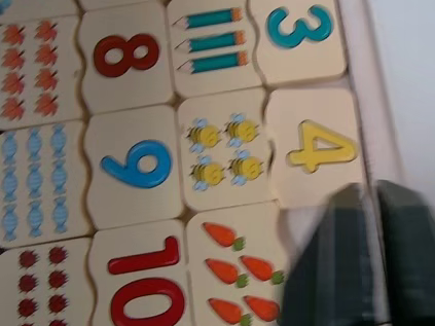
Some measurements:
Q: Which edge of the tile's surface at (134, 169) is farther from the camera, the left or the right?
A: left
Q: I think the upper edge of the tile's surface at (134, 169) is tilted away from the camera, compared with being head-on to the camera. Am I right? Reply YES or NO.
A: YES
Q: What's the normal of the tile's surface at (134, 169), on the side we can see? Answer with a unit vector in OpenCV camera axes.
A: [-0.27, -0.20, -0.94]
